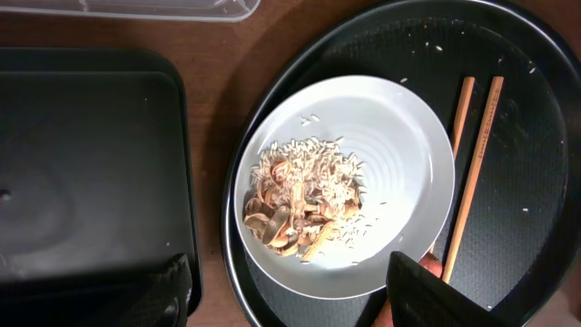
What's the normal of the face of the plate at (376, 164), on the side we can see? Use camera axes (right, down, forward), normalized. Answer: x=0.21, y=0.22, z=-0.95
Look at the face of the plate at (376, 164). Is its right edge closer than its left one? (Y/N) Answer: N
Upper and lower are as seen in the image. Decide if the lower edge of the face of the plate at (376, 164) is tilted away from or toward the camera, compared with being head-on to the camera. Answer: Away
